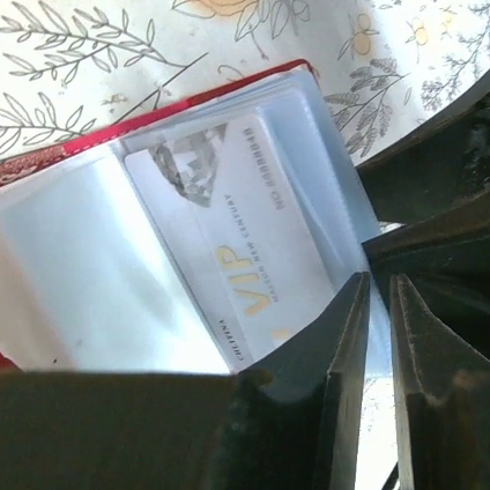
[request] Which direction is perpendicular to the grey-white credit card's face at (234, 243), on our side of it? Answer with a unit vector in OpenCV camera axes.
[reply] [-0.44, 0.33, -0.84]
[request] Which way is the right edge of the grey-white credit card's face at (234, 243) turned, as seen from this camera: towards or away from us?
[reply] Towards.
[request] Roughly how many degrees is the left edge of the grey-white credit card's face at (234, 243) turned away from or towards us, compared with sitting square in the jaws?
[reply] Away by 11°.
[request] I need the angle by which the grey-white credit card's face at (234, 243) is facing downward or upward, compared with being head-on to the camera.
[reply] Down by 21°.
